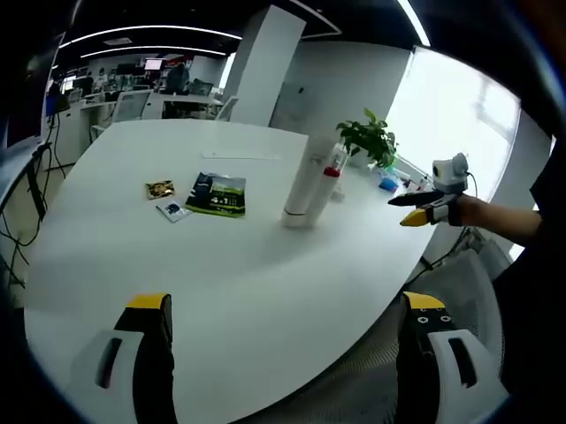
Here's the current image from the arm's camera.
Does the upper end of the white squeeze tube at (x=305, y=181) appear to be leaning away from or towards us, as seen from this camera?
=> Towards
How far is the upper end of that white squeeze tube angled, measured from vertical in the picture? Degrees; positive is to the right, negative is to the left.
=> 21
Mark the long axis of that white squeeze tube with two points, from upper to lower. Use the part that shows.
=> (x=323, y=136) and (x=288, y=227)
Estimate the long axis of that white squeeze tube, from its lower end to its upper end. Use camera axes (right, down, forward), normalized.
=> (0.29, -0.81, -0.51)
